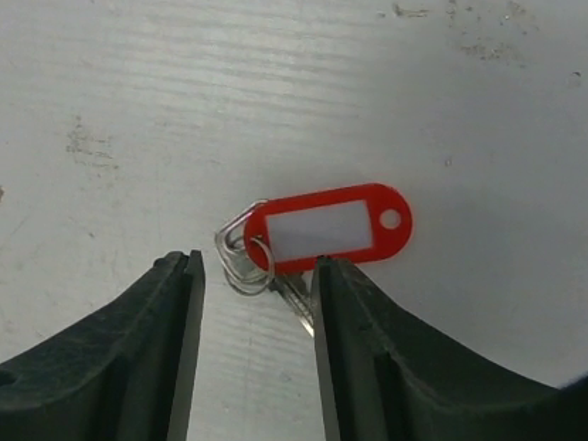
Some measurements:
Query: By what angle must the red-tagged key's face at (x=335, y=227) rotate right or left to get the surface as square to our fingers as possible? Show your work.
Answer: Normal (right, down, forward): (-0.14, 0.22, -0.97)
Fingers: (-0.03, -0.80, 0.60)
Result: turn it 14 degrees right
